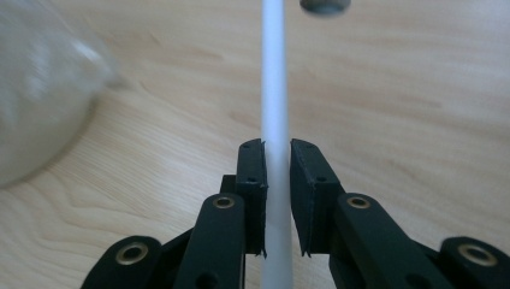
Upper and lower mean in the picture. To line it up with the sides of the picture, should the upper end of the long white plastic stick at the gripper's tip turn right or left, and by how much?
turn it right by 2 degrees
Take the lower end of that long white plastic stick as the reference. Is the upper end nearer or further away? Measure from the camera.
further away
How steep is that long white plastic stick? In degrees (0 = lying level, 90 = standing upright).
15 degrees
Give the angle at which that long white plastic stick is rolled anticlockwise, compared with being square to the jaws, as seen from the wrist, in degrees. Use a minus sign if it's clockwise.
1
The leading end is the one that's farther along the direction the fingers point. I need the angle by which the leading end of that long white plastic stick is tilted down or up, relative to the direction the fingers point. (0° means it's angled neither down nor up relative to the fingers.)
up by 58 degrees
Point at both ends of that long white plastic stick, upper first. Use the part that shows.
(270, 0) and (282, 288)
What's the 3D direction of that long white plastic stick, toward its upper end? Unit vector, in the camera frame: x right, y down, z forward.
[-0.02, -0.97, 0.26]
